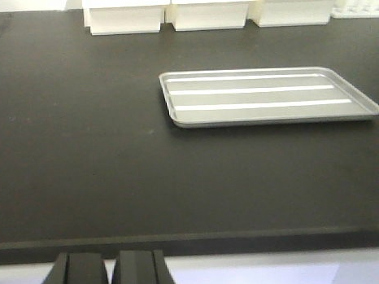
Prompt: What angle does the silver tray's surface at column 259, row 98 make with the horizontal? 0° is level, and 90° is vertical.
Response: 1°.

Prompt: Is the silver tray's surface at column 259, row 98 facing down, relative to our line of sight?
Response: No.

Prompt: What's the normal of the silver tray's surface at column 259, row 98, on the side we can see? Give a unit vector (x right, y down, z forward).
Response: x=0.07, y=-0.85, z=-0.53

